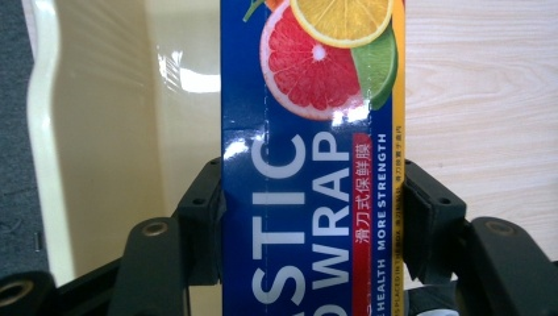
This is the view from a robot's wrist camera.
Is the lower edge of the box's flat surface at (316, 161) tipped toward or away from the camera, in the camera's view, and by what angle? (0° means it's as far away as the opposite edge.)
Away by 1°

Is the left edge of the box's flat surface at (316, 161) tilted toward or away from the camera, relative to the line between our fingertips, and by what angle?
Toward by 2°

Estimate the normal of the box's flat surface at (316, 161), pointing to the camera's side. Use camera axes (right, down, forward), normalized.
x=0.03, y=0.01, z=-1.00

